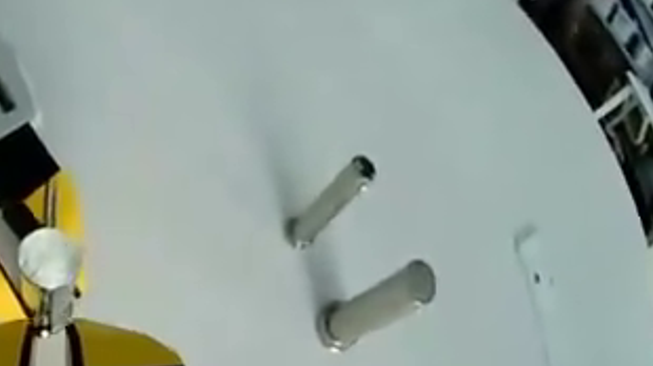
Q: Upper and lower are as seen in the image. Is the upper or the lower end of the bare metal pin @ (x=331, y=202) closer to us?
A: upper
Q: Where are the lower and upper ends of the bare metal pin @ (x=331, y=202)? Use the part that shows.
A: (x=290, y=242) and (x=369, y=160)
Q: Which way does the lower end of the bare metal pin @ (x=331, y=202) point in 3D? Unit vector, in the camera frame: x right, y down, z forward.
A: x=-0.52, y=0.54, z=0.67
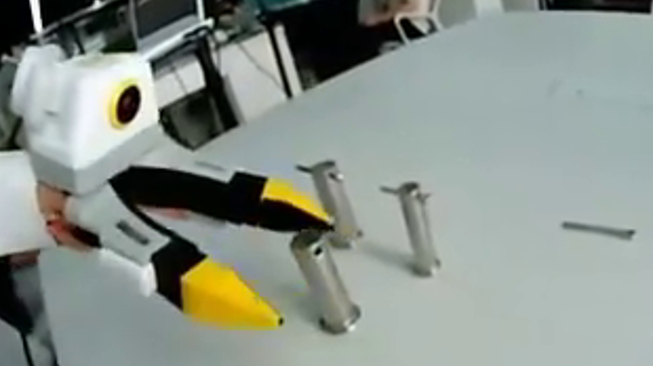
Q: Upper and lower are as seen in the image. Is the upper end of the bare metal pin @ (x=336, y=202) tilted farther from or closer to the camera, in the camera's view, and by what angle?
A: closer by 28 degrees
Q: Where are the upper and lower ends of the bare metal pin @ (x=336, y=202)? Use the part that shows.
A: (x=320, y=159) and (x=352, y=245)
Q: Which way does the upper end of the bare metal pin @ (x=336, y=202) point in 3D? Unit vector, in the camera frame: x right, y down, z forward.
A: x=-0.32, y=-0.85, z=-0.41
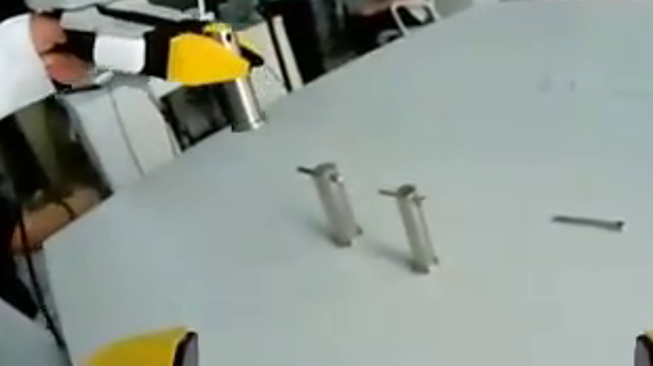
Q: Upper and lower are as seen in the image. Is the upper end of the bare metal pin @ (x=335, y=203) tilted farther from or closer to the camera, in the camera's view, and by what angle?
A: closer by 29 degrees
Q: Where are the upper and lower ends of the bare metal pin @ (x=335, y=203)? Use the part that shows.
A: (x=322, y=161) and (x=350, y=245)
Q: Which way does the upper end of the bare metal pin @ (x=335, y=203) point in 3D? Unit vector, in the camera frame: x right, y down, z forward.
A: x=-0.28, y=-0.86, z=-0.43
